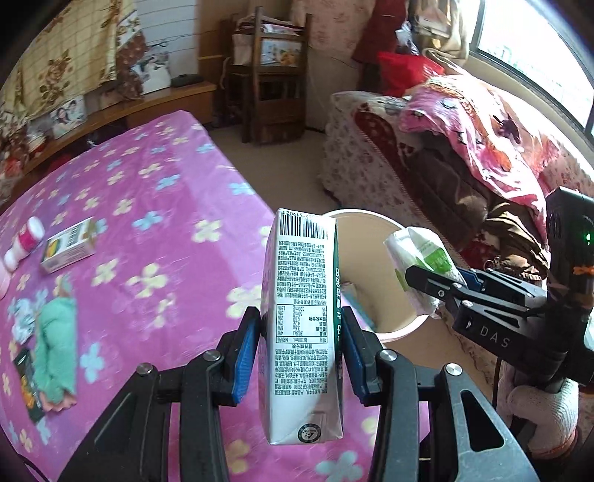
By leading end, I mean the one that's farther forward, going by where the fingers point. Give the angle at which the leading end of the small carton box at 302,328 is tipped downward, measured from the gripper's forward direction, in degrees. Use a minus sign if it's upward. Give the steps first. Ends: upper 302,209; lower 300,445
Axis, lower to upper (right, down, forward): [0.01, -0.89, 0.46]
Fingers: [-0.01, -0.21, 0.98]
Result: -51
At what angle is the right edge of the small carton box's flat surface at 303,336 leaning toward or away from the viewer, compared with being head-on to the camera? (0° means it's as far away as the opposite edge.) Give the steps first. Normal (right, down, forward): [0.20, -0.45, -0.87]
Result: Away from the viewer by 13 degrees.
